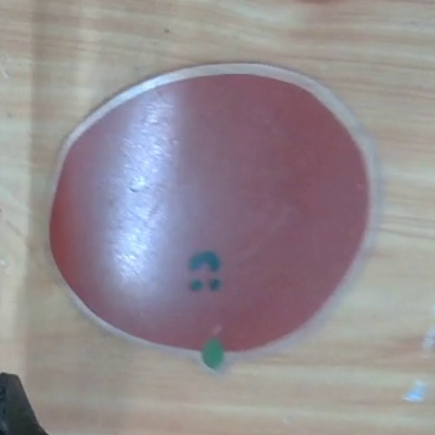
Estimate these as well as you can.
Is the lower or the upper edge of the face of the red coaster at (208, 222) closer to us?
the upper edge
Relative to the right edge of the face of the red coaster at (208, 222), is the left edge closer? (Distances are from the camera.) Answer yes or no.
yes
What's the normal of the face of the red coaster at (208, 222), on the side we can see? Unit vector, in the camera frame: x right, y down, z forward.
[0.26, 0.23, -0.94]
